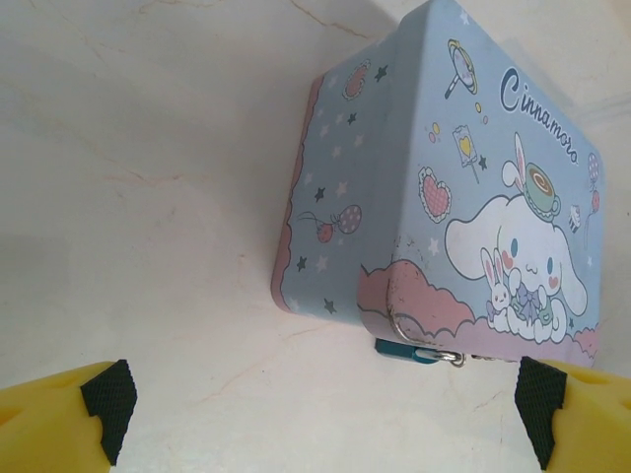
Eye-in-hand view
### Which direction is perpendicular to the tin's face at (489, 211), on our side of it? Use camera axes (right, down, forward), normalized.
(0.59, -0.04, -0.80)

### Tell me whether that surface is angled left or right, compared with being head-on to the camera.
right

